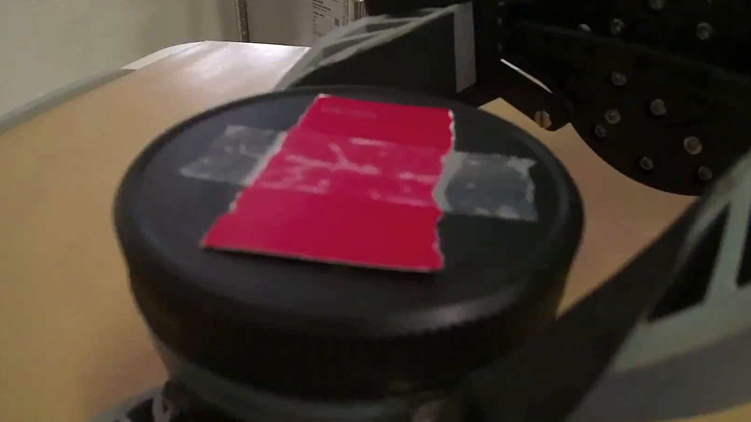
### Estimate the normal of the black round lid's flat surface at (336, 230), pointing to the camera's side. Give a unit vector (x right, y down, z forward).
(0.07, -0.78, -0.63)

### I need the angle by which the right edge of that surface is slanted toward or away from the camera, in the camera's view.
1° away

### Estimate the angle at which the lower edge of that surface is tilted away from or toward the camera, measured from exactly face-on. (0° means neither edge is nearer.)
48° toward

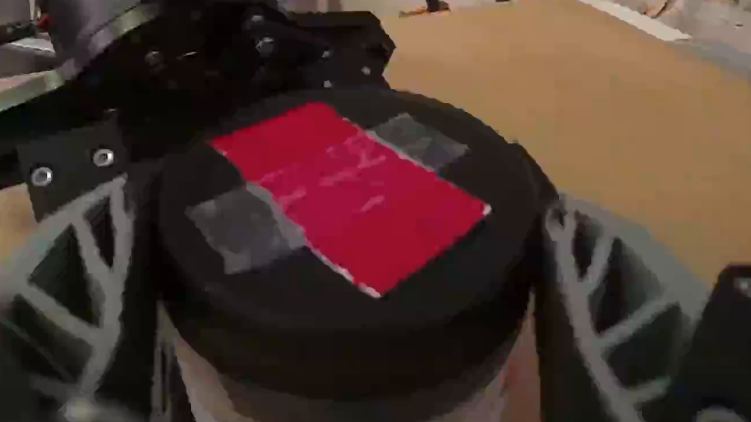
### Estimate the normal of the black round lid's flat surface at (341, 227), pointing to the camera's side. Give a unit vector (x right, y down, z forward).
(0.02, -0.69, -0.72)

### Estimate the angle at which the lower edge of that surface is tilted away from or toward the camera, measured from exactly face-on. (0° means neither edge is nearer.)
42° toward

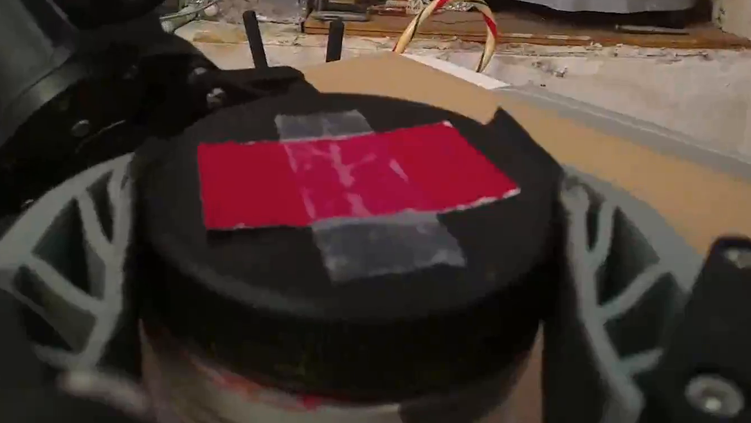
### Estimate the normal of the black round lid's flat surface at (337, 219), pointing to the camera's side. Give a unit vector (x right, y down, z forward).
(0.06, -0.77, -0.64)

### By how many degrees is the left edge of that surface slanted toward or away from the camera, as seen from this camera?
2° toward

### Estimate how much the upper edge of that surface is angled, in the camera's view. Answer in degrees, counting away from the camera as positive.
49

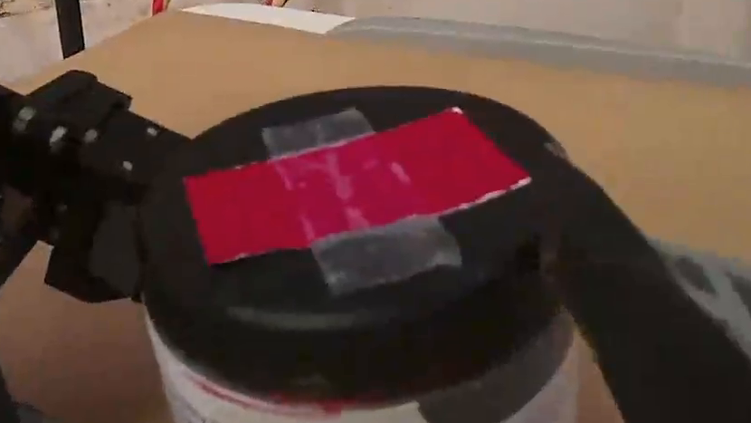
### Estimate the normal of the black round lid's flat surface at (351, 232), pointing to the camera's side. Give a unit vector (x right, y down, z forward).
(-0.08, -0.82, -0.57)

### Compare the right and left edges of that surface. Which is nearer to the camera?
Right

